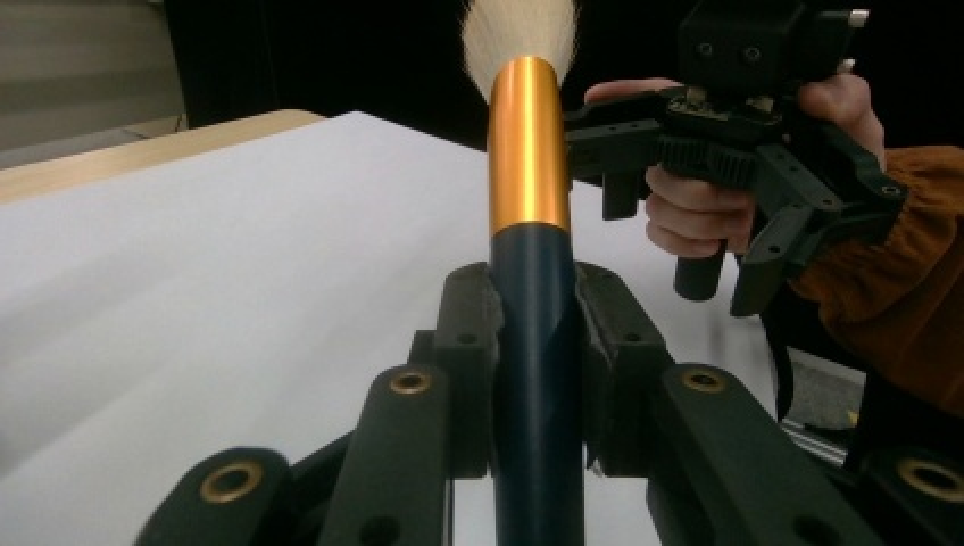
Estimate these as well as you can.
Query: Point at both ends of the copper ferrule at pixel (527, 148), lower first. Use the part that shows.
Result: (528, 232) and (525, 57)
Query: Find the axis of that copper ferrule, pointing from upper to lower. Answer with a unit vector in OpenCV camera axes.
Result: x=-0.03, y=0.89, z=-0.46
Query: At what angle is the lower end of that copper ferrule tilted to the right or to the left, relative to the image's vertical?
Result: Right by 1°
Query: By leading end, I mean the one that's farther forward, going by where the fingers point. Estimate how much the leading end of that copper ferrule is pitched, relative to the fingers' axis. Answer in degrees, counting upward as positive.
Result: 45
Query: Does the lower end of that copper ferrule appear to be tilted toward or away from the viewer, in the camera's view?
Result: Toward
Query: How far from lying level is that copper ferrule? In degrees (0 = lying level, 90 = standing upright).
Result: 30°
